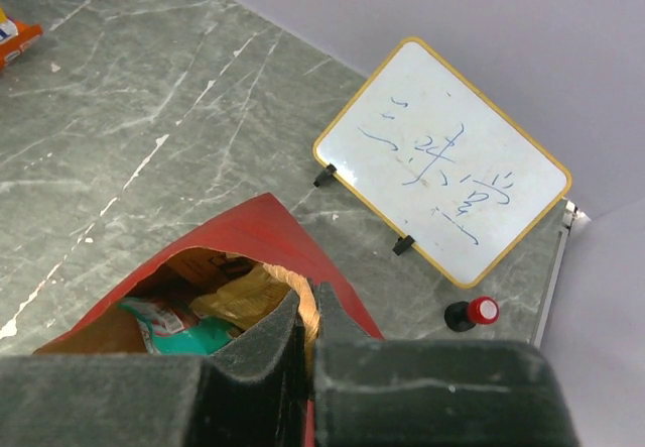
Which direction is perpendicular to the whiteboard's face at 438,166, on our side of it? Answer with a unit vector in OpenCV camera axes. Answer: [-0.11, 0.07, -0.99]
